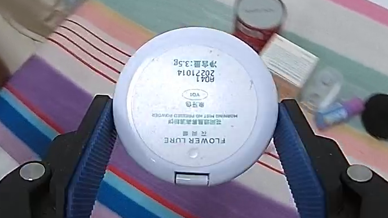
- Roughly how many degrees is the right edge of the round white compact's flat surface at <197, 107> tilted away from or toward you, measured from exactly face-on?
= 2 degrees toward
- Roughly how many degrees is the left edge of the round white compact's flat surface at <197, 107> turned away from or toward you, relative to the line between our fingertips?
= 3 degrees away
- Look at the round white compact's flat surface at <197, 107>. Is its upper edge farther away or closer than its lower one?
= farther away
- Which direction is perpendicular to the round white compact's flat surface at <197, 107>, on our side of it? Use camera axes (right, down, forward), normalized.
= x=-0.05, y=-0.18, z=-0.98
